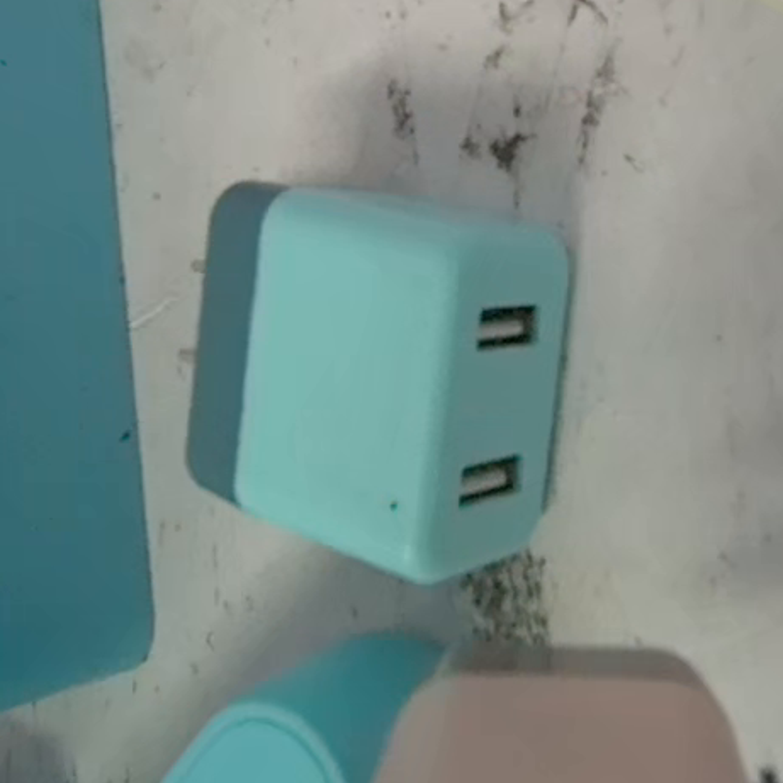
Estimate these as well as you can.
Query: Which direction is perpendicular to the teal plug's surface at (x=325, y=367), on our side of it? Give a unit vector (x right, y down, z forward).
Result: [-0.66, 0.10, -0.74]
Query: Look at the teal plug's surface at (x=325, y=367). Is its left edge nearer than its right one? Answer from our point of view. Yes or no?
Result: No
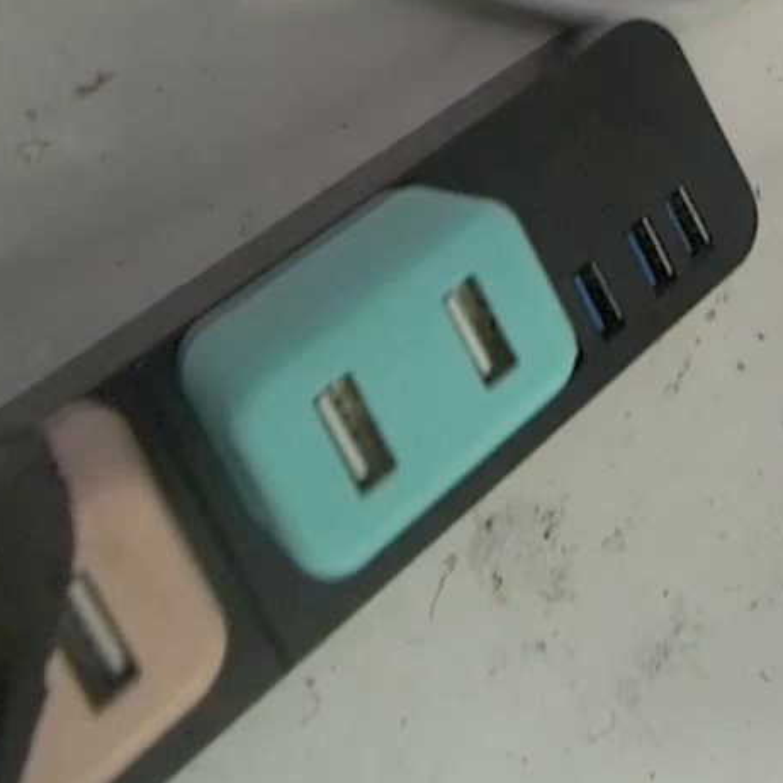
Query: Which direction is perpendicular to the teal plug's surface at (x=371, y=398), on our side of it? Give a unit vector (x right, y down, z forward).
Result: [0.28, 0.16, -0.95]
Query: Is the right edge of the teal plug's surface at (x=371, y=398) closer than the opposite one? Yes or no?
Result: No
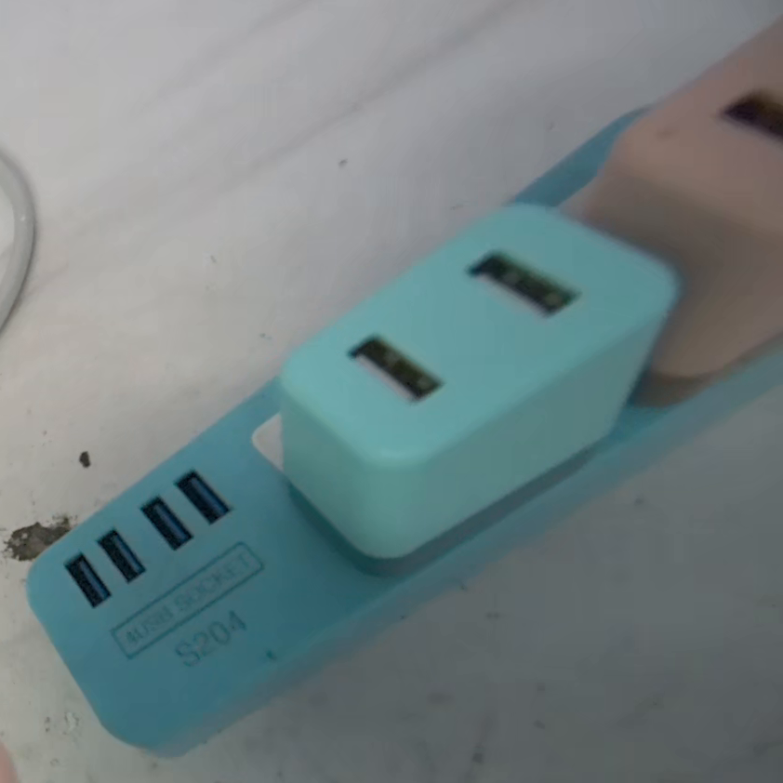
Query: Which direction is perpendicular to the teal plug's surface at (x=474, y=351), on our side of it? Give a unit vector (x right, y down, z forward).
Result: [0.02, -0.51, -0.86]
